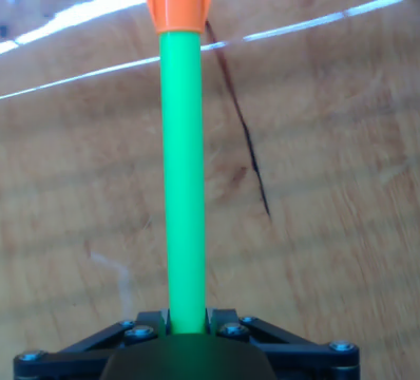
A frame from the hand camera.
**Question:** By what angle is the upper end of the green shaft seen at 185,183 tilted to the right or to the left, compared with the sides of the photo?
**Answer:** Left by 2°.

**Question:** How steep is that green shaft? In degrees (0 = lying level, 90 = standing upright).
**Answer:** 7°.

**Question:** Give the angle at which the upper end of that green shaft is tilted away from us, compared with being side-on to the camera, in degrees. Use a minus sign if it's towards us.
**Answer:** -5

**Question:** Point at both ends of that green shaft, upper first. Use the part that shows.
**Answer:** 179,31 and 190,333

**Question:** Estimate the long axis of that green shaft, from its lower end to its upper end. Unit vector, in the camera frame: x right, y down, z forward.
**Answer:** [-0.03, -1.00, -0.09]

